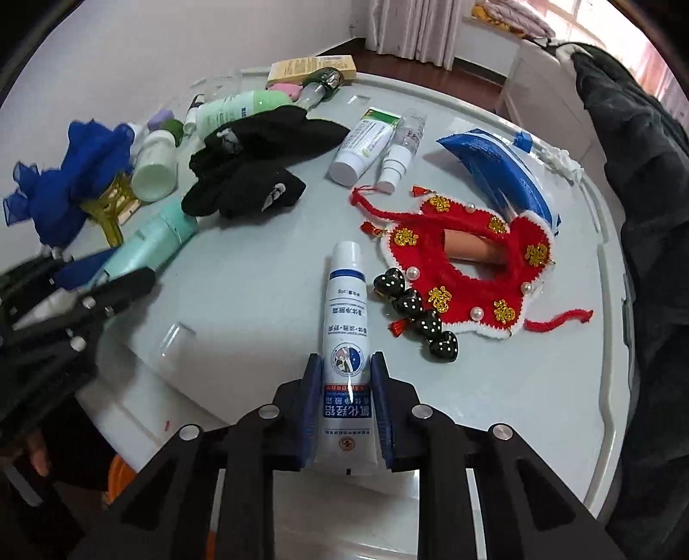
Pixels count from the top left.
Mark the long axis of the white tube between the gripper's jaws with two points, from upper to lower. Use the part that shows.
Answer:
348,241 and 343,475
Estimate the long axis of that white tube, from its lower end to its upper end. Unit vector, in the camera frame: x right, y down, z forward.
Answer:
[0.02, -0.86, 0.51]
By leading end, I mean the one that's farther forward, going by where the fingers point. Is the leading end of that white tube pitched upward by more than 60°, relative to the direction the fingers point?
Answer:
No
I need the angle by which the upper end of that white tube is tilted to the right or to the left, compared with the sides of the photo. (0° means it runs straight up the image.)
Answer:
Right by 1°
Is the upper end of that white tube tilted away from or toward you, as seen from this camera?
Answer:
Away
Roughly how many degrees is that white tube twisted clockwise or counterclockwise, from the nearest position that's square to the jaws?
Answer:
CW by 1°
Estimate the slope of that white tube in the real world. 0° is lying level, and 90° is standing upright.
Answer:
5°
